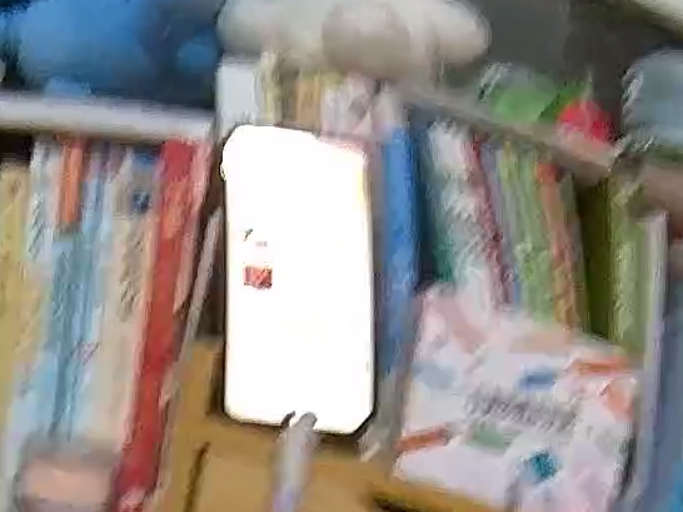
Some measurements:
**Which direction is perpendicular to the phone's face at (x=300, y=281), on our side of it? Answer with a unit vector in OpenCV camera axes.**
x=0.21, y=-0.30, z=-0.93

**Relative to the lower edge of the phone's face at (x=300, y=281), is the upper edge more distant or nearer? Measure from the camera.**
more distant

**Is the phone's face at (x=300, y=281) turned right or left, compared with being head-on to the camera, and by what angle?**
right by 10 degrees

